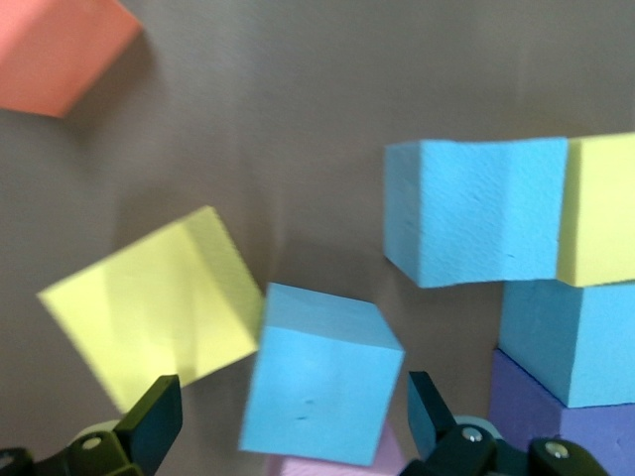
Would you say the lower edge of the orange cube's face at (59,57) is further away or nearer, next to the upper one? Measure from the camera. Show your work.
Normal (right, down, forward): [0.70, 0.68, 0.21]
Result: further away

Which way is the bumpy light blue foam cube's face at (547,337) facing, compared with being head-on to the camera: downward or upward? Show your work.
Normal (right, down, forward): [-0.99, 0.08, -0.14]
Result: down

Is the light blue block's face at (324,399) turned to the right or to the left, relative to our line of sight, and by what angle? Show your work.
Normal (right, down, forward): [0.07, 0.20, -0.98]
Result: right by 6°

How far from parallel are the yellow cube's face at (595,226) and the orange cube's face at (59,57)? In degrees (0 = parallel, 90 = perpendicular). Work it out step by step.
Normal (right, down, forward): [-0.05, 0.23, -0.97]
Other normal: [0.70, 0.68, 0.21]
Result: 85°

